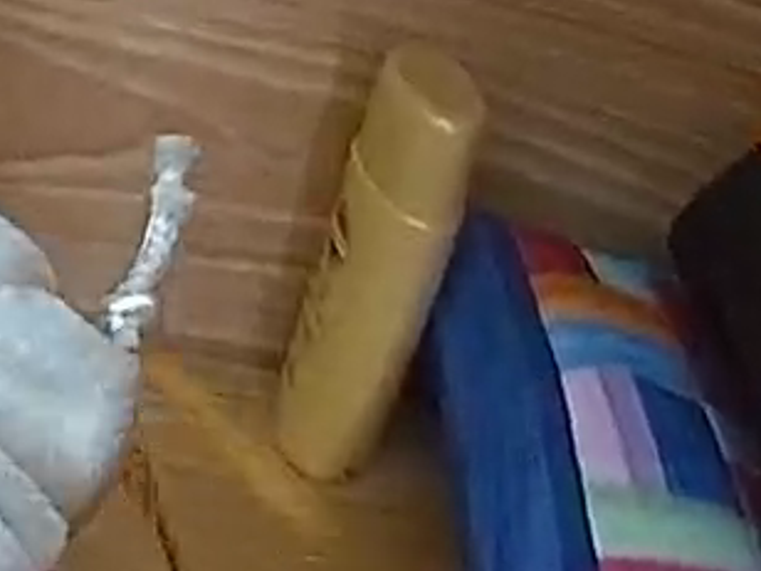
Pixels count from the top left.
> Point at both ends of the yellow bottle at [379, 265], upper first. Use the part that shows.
[442, 51] and [306, 476]
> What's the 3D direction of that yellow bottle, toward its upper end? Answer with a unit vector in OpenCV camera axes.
(0.29, -0.82, -0.49)
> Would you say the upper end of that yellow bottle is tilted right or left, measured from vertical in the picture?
Right
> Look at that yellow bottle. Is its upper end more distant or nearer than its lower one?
Nearer
